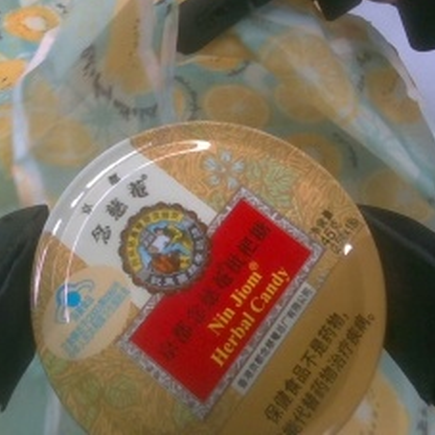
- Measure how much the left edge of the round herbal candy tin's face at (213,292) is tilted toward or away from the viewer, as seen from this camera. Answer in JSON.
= {"direction": "toward", "degrees": 13}
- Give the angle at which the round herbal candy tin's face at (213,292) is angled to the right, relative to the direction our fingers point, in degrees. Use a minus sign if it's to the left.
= 6
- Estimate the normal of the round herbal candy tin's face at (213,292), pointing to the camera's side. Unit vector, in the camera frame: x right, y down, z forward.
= (0.23, -0.15, -0.96)
